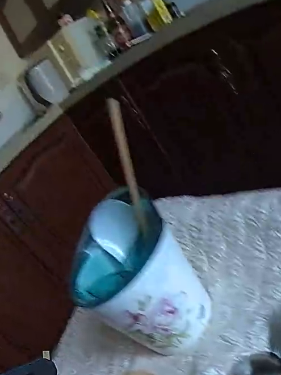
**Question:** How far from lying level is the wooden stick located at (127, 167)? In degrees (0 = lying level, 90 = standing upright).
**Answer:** 62 deg

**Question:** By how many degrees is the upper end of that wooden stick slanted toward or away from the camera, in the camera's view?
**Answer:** 4 deg away from the camera

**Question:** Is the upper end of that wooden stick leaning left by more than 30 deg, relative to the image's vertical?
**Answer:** No

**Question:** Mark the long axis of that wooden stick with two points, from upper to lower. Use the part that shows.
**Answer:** (112, 96) and (146, 236)

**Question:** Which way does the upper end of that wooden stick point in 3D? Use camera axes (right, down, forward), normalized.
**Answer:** x=-0.28, y=-0.96, z=0.00

